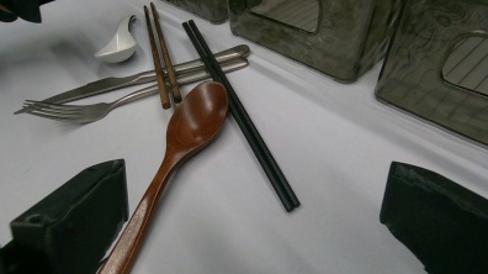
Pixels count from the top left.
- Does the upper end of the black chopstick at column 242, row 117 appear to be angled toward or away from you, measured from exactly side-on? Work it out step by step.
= Ends: upper column 187, row 20; lower column 294, row 209
Axis, lower to upper (right, down, forward): x=-0.37, y=-0.69, z=0.62
Result: Away
